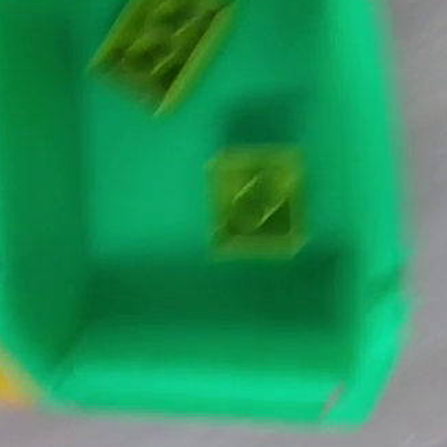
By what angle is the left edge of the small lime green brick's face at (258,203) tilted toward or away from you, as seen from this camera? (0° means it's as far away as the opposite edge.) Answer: Away from me by 7°.
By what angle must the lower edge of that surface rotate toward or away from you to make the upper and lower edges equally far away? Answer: 0°.
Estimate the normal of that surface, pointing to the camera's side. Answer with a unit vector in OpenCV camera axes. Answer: x=-0.18, y=0.04, z=-0.98
